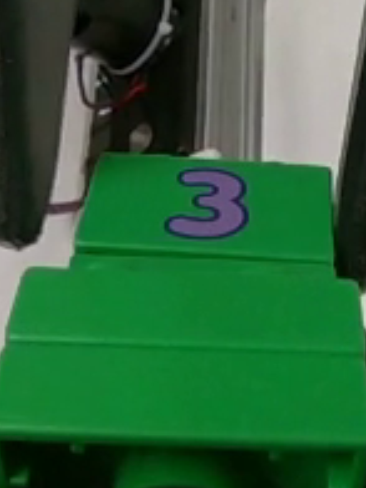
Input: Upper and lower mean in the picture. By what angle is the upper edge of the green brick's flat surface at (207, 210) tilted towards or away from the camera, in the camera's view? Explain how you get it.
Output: Normal (right, down, forward): [-0.01, -0.79, -0.61]
Result: 54° away
